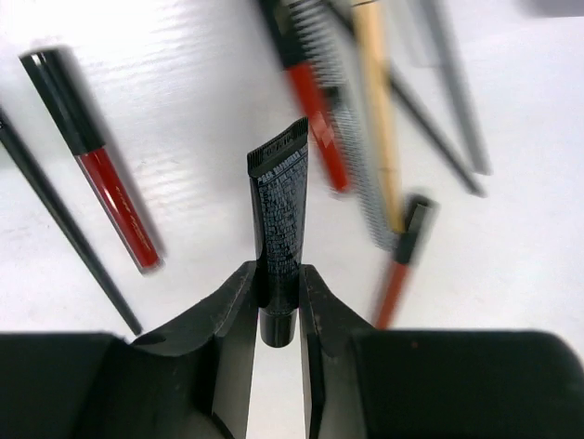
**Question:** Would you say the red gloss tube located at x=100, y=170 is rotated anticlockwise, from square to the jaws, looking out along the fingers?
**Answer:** yes

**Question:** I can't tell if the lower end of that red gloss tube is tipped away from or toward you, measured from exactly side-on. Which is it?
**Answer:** away from me

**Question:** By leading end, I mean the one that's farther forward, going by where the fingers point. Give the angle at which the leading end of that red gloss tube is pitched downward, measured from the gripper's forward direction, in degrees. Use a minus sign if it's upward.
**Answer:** -72

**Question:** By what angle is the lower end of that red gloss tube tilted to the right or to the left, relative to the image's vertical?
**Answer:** to the right by 28°

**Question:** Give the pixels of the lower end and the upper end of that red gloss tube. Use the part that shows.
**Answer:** x=151, y=268 and x=37, y=51

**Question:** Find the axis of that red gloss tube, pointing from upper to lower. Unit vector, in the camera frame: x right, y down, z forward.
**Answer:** x=0.20, y=0.84, z=0.51

